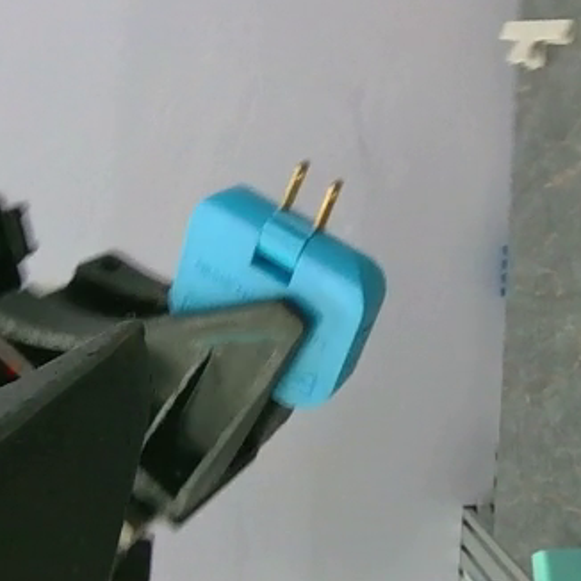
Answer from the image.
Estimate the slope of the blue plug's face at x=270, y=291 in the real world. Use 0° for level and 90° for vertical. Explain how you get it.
Normal (right, down, forward): (-0.44, 0.30, -0.84)
Up: (-0.99, -0.03, -0.12)
Result: 58°
